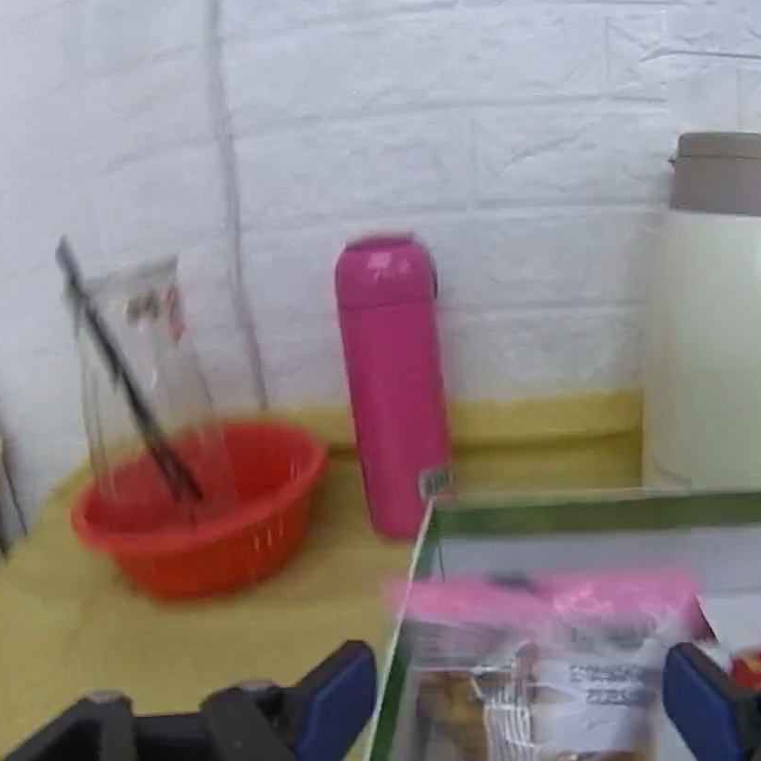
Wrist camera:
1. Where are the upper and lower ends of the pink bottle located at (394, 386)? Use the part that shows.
(380, 235) and (412, 537)
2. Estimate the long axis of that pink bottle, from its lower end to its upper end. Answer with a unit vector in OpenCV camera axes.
[-0.12, -0.97, -0.22]
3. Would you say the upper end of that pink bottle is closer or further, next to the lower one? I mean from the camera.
Closer.
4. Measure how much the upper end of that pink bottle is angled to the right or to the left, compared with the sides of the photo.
6° left.
